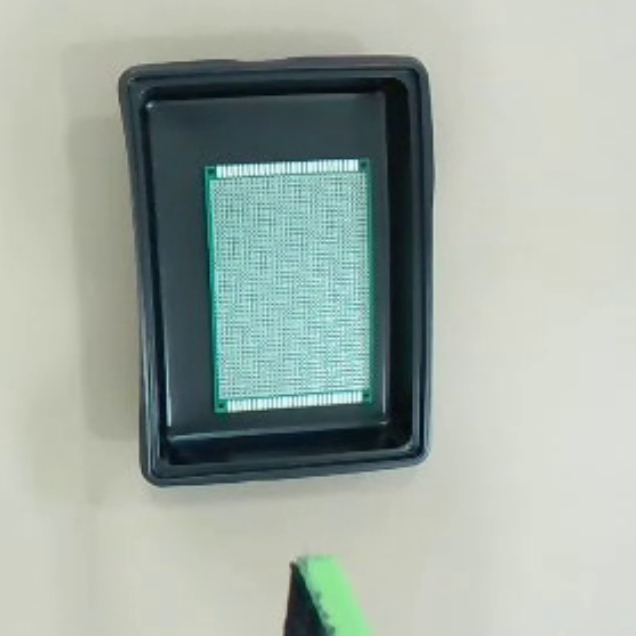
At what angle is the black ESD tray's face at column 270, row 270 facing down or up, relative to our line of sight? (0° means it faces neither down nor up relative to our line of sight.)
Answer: 9° down
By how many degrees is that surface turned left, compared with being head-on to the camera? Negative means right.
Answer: -11
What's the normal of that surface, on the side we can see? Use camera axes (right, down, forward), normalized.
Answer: x=0.24, y=0.20, z=-0.95
